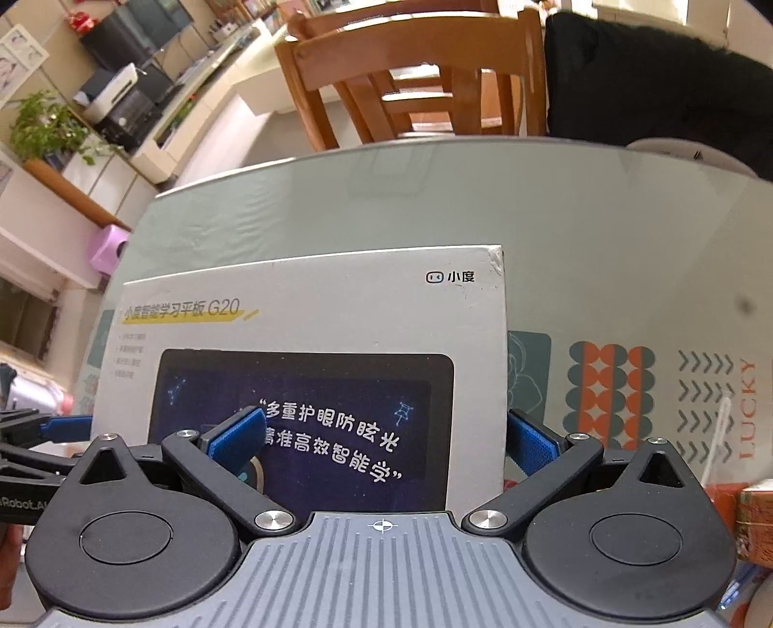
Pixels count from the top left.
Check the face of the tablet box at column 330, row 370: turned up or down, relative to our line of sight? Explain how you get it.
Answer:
Normal (right, down, forward): x=-0.24, y=-0.30, z=-0.92
Result: Up
